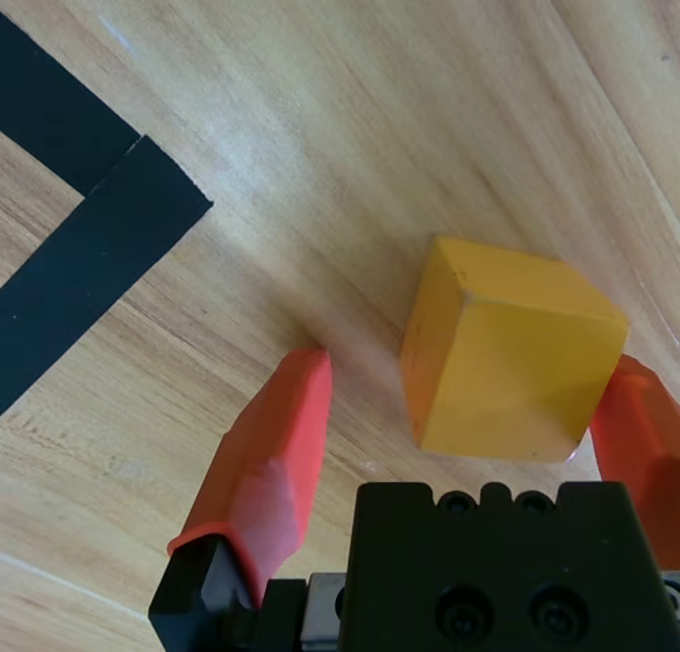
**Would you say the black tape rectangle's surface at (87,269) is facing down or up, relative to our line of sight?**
down

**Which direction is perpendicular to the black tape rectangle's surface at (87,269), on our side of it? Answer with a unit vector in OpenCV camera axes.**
x=0.01, y=0.45, z=-0.89

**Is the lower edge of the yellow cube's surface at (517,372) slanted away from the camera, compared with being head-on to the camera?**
yes

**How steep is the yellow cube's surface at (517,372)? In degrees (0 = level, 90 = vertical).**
2 degrees

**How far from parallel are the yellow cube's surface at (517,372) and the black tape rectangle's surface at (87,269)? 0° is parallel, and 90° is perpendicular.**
2 degrees

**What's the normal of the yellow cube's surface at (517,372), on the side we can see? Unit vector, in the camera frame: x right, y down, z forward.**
x=0.00, y=0.42, z=-0.91

